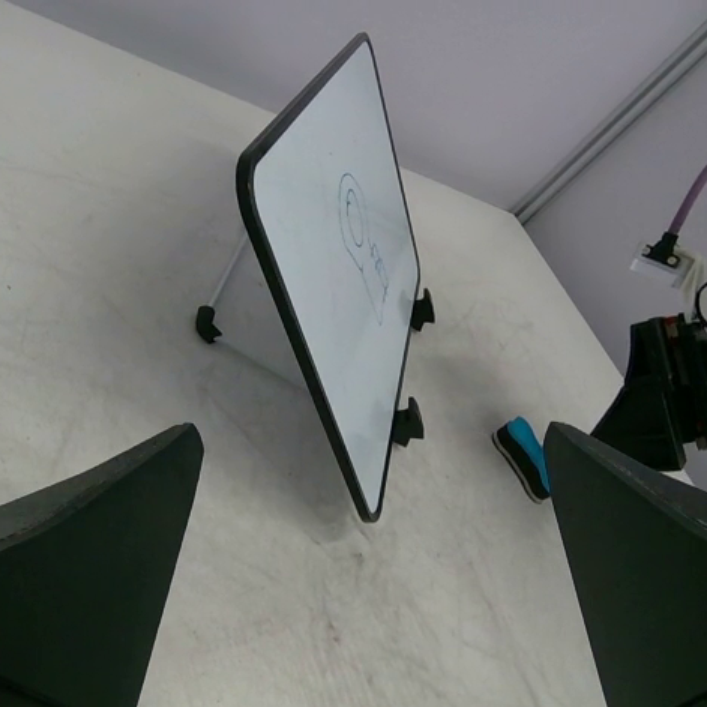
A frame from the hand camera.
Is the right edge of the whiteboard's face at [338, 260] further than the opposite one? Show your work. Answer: Normal (right, down, forward): [0.95, -0.10, -0.28]
Result: Yes
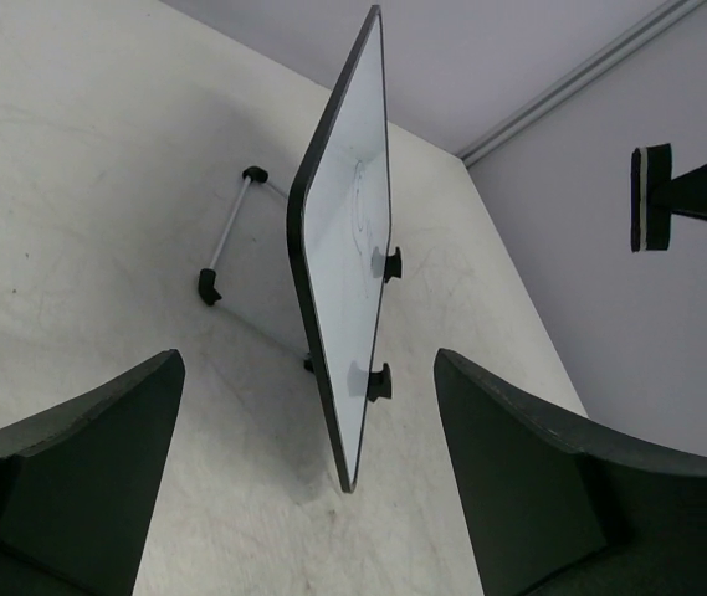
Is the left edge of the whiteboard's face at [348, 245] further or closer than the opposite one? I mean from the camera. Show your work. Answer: Normal (right, down, forward): [0.99, 0.02, -0.16]
Result: Closer
